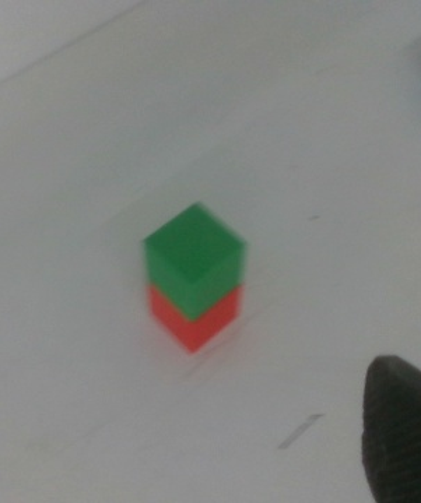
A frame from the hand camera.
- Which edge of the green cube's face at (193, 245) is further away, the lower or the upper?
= upper
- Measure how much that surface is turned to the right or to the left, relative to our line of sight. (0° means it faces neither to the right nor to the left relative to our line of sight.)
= 2° right
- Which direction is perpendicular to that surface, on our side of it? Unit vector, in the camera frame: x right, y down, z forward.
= (0.06, -0.47, -0.88)
